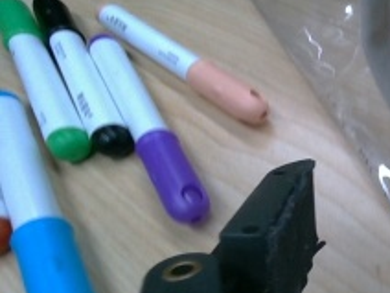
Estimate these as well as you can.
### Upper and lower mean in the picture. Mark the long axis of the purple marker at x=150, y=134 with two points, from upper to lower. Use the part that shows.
x=99, y=35 and x=196, y=222

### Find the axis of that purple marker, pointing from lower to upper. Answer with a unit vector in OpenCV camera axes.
(-0.33, -0.63, 0.70)

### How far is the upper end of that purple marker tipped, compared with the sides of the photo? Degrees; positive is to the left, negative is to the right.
27

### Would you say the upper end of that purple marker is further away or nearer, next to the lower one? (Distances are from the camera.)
further away

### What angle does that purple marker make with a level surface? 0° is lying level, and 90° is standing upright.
0°

